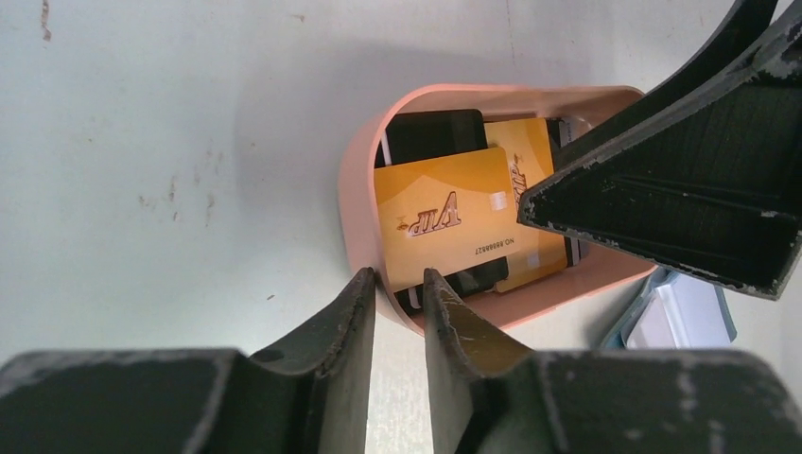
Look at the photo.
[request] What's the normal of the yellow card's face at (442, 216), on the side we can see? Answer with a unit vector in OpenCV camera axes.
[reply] x=0.46, y=0.03, z=-0.89
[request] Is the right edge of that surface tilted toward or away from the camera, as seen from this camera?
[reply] Away.
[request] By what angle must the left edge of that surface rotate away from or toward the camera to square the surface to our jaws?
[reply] Turn it 28° away from the camera.
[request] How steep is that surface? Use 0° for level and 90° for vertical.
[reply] 2°.
